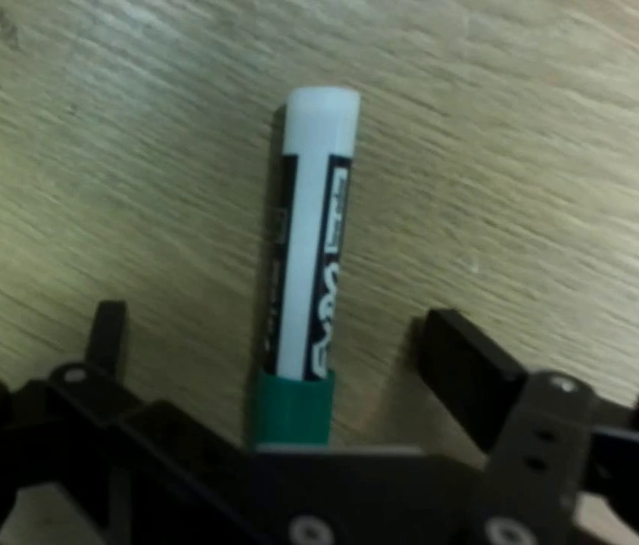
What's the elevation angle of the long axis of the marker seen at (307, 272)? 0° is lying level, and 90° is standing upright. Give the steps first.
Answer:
Ends: upper (327, 87); lower (287, 453)
Axis, lower to upper (right, down, forward): [0.10, -0.99, -0.07]
Up: [0.26, 0.13, -0.96]
Result: 2°
